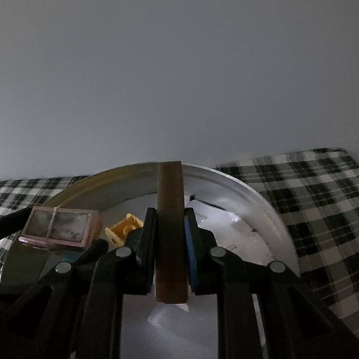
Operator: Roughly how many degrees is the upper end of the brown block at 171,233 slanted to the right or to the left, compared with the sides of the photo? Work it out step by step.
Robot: Ends: upper 170,161; lower 172,303
Result: 1° left
